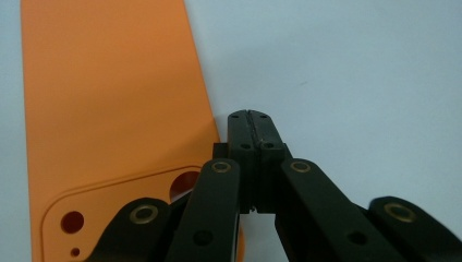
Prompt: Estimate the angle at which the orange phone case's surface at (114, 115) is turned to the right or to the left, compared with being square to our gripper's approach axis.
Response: To the right by 8 deg

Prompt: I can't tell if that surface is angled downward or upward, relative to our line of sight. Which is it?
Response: Upward

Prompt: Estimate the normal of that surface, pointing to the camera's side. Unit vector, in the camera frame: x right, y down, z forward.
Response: [0.11, -0.29, -0.95]

